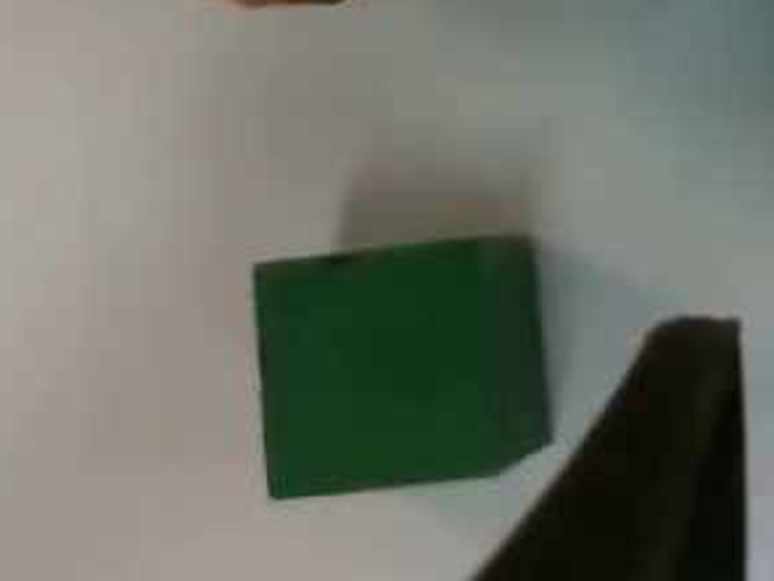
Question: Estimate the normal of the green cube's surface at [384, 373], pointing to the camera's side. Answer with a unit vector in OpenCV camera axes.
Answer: [-0.30, 0.02, -0.95]

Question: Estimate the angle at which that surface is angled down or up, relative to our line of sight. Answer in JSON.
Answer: {"direction": "down", "degrees": 4}

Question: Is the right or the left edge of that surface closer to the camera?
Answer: The right edge

